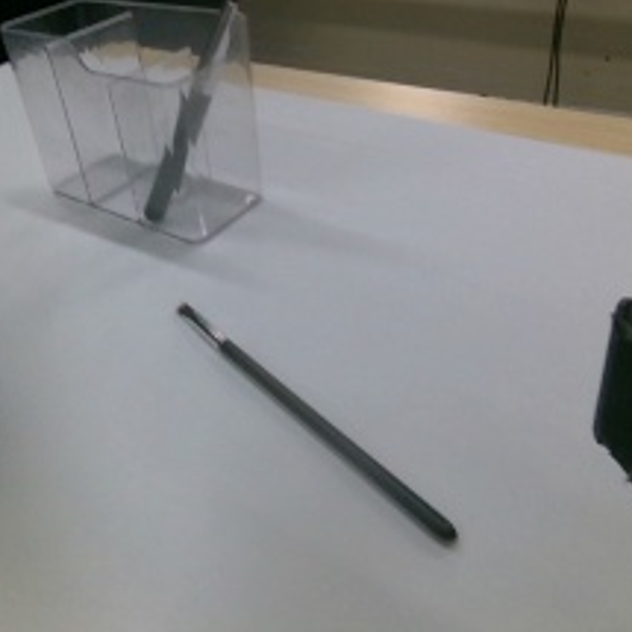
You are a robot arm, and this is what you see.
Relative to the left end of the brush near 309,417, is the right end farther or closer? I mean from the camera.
closer
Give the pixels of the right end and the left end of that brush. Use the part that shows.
455,541 and 178,306
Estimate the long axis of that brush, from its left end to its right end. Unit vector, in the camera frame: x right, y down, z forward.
x=0.67, y=0.46, z=-0.58
